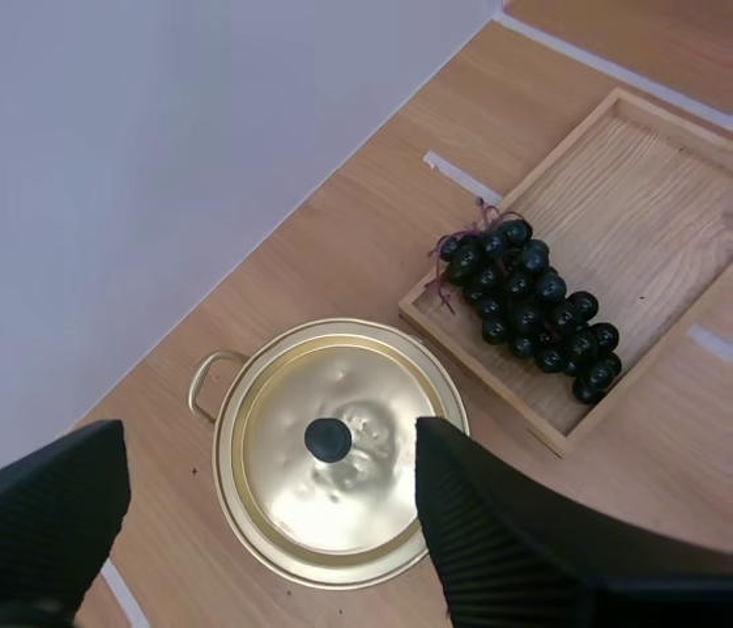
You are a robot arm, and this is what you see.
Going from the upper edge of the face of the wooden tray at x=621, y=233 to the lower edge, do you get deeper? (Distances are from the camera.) No
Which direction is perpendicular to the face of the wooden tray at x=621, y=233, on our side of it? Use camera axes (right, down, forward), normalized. [-0.17, -0.33, -0.93]
